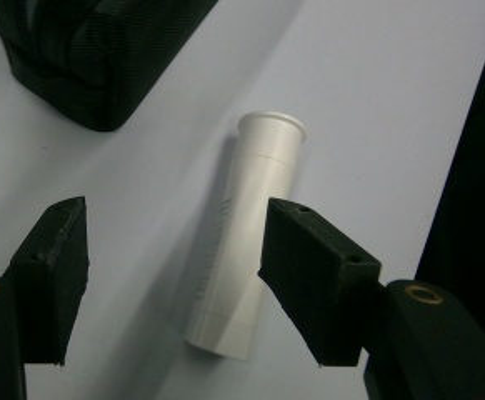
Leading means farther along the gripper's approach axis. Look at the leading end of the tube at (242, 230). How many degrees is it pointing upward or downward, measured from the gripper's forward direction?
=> up by 60°
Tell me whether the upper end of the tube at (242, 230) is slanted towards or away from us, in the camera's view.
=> away
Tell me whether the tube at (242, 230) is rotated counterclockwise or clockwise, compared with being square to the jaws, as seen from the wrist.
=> CW
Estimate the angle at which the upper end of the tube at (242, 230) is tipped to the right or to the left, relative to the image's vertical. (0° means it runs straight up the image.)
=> right by 13°
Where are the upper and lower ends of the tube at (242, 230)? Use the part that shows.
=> (270, 111) and (213, 351)
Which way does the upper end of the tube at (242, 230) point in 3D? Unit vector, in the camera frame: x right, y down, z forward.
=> x=0.22, y=-0.94, z=0.27
